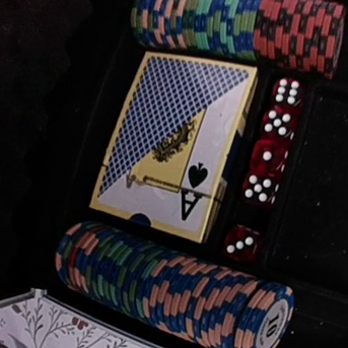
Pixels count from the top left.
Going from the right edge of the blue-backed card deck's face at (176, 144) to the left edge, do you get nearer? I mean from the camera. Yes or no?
no
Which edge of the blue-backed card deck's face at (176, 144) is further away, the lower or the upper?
upper
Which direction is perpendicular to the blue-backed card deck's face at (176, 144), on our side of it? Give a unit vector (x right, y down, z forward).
(-0.34, -0.22, -0.91)
